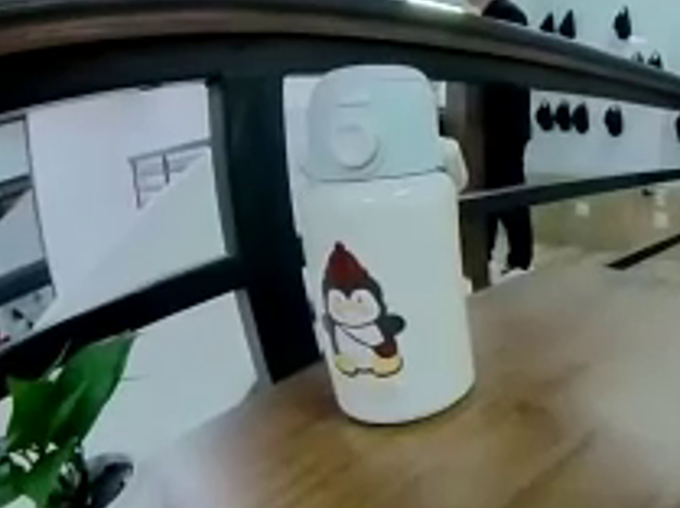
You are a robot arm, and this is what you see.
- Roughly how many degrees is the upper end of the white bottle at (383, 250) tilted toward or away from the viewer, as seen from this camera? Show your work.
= Ends: upper (376, 69); lower (409, 420)
Axis, lower to upper (right, down, forward): (-0.12, -0.98, -0.14)
Result: 9 degrees toward the viewer
